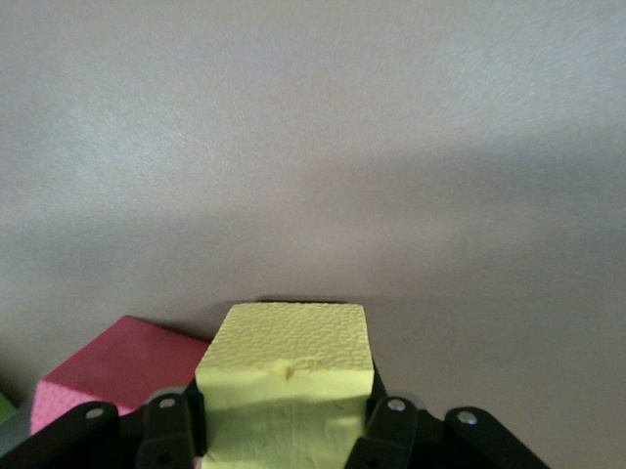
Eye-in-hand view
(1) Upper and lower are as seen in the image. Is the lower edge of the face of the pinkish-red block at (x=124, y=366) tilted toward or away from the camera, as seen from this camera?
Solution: toward
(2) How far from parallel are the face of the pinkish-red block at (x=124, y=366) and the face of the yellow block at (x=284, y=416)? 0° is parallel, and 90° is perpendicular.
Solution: 87°
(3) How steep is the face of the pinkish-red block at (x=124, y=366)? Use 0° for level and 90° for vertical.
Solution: 89°
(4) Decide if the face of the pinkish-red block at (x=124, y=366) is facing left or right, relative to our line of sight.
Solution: right
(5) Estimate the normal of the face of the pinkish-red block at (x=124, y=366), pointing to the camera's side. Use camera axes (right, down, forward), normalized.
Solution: x=0.28, y=-0.94, z=-0.19
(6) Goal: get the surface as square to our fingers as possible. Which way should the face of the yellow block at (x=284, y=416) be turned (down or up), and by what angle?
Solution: turn it 4° up
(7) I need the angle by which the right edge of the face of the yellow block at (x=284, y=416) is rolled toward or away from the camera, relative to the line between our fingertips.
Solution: 0°
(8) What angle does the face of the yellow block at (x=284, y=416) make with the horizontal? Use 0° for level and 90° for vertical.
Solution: 4°
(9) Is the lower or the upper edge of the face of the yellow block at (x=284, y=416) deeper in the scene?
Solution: lower
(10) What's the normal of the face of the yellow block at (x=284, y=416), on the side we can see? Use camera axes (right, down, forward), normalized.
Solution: x=-0.01, y=0.14, z=-0.99
